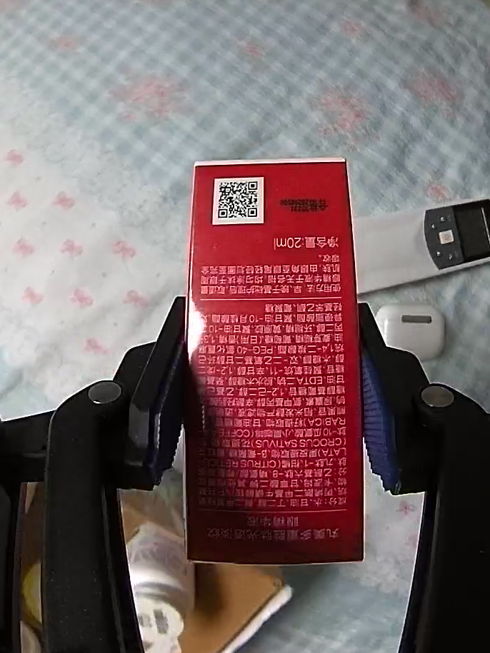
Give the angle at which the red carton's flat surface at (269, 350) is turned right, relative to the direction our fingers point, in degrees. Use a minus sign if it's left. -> -1
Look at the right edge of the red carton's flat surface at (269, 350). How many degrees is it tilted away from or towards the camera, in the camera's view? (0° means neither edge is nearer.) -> 0°
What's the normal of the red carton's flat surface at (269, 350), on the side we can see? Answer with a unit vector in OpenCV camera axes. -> (-0.06, -0.03, -1.00)
